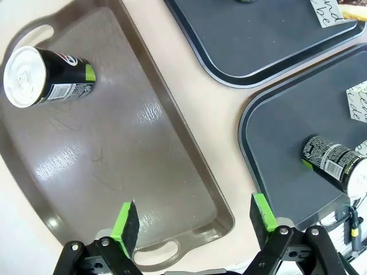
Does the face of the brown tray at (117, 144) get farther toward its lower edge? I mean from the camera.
Yes.

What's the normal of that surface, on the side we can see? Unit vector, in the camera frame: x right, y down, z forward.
[0.03, 0.24, -0.97]

